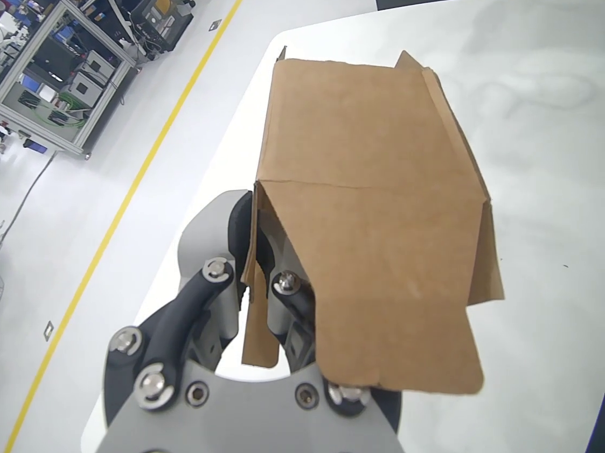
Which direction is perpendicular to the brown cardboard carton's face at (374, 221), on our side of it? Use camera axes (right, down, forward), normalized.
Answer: (0.13, -0.46, -0.88)
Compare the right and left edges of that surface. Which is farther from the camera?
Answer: Right.
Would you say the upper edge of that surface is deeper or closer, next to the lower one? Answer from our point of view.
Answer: Deeper.
